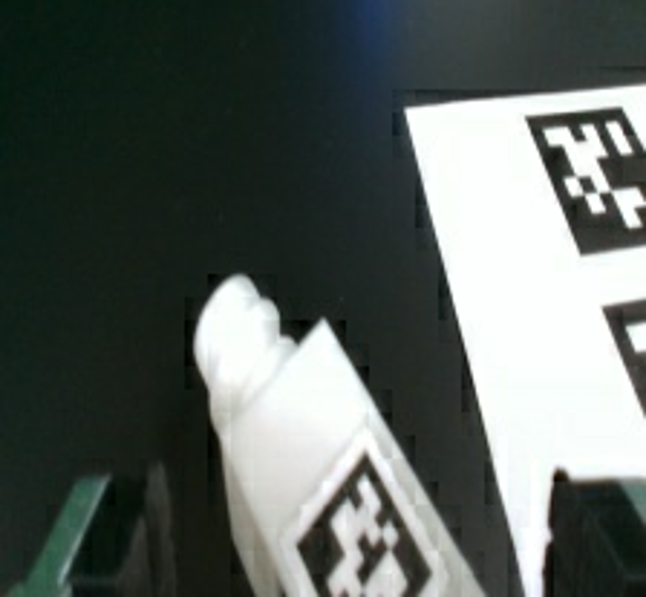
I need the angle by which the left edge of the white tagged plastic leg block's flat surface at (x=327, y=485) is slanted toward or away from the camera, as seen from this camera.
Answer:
3 degrees toward the camera
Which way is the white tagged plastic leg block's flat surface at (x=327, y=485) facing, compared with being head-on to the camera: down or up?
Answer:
up
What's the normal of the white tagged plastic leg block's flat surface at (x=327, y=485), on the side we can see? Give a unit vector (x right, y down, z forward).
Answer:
(0.04, -0.63, -0.78)
